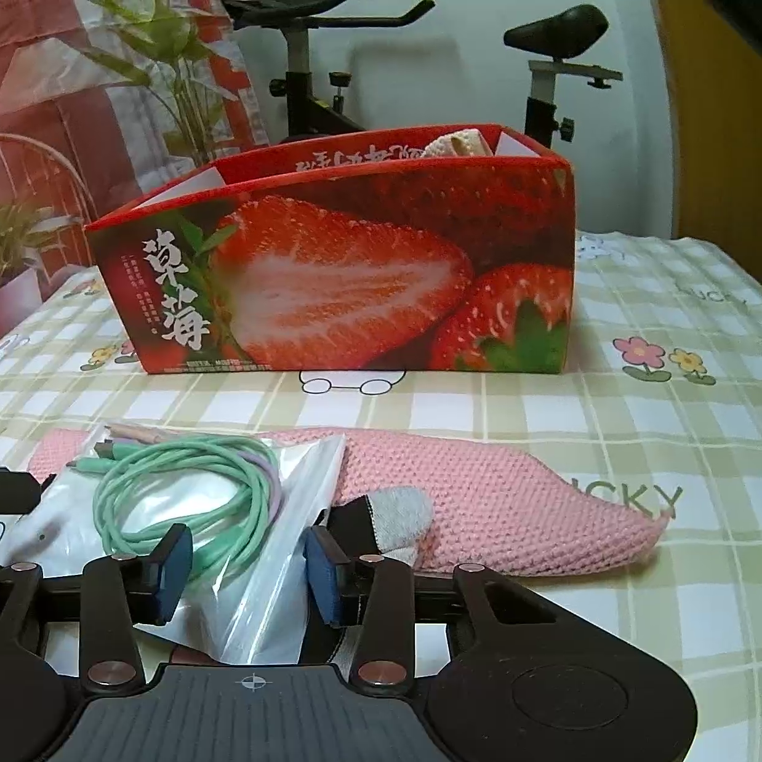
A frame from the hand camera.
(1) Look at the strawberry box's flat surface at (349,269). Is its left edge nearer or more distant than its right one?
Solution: More distant.
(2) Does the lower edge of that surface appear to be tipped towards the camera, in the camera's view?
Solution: No.
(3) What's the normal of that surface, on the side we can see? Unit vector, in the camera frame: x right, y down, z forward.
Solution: x=-0.14, y=0.59, z=-0.80
